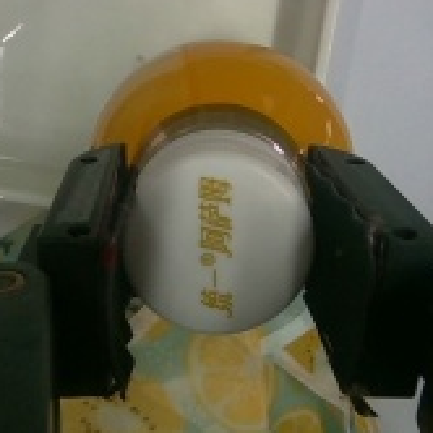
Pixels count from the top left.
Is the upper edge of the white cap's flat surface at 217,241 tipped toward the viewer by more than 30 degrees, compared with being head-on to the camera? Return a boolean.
False

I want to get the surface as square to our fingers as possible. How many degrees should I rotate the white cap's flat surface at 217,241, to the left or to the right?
Turn it 4 degrees right.

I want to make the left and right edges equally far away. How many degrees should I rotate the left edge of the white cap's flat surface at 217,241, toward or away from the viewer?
Turn it 1 degree away from the viewer.

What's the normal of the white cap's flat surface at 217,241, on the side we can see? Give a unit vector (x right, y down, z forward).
[0.01, 0.29, -0.96]

